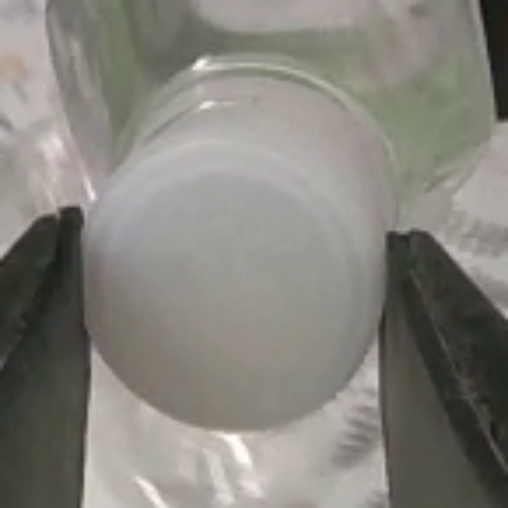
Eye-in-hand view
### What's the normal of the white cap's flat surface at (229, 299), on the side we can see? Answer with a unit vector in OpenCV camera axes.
x=-0.03, y=0.39, z=-0.92

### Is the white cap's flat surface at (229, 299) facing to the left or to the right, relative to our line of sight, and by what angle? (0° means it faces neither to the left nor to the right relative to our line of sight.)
3 degrees to the left

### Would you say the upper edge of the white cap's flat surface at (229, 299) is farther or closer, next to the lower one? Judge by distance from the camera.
Closer

